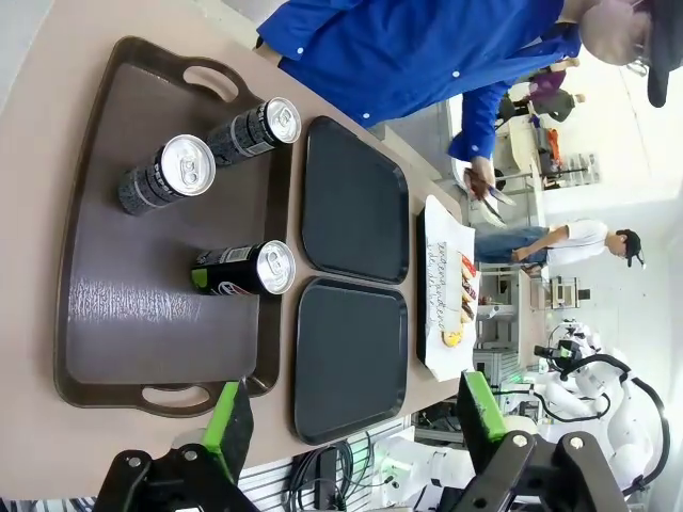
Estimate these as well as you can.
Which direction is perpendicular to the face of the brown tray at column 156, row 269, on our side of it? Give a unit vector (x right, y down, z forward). (0.79, -0.08, -0.60)
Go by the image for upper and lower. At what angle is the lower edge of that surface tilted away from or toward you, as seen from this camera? toward by 4°
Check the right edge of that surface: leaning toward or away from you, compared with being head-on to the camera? away
